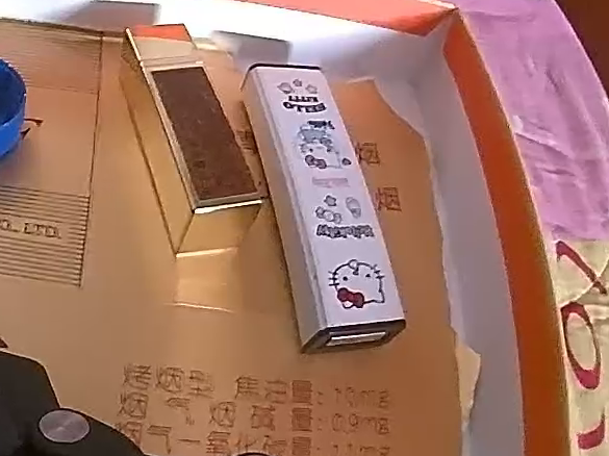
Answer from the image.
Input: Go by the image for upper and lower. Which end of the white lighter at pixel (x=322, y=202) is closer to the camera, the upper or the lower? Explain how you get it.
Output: Ends: lower (x=353, y=352); upper (x=275, y=56)
Axis, upper to lower (right, down, forward): x=0.23, y=0.86, z=-0.46
Result: The lower end
